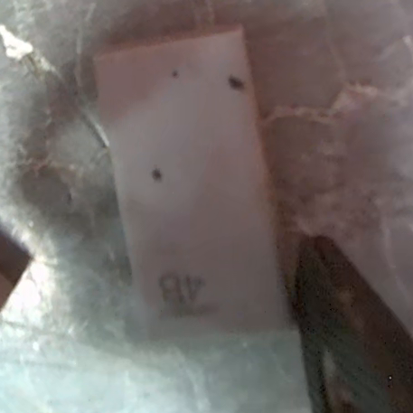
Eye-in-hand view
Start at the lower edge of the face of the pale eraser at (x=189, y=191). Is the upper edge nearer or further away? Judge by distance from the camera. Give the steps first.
Normal (right, down, forward): x=-0.09, y=0.39, z=-0.92
Result: nearer
